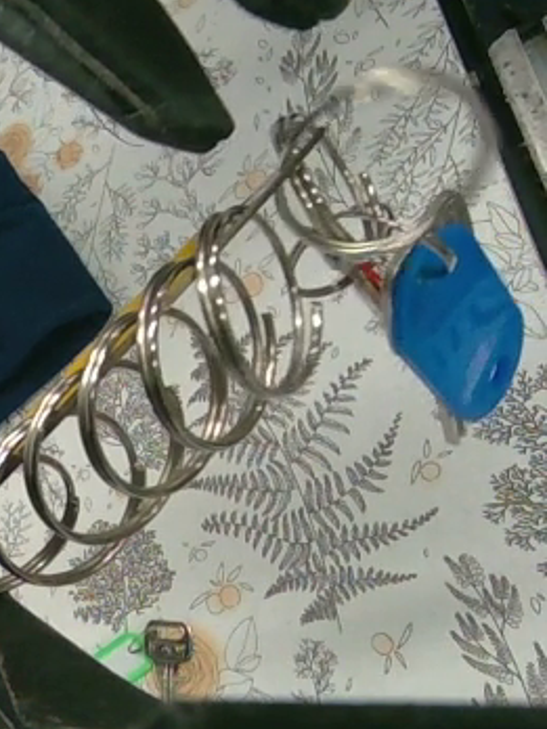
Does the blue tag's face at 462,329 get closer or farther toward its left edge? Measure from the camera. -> closer
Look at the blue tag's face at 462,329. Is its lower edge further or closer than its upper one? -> further
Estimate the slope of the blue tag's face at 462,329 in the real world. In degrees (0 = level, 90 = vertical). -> 73 degrees
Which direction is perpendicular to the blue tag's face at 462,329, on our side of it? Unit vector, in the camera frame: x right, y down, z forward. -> (0.57, 0.40, -0.72)
